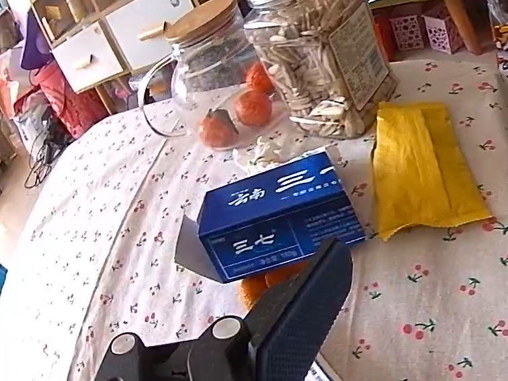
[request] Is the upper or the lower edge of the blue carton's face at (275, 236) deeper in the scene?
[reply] Lower.
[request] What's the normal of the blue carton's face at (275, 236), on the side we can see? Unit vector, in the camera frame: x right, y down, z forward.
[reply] [-0.10, 0.37, -0.93]
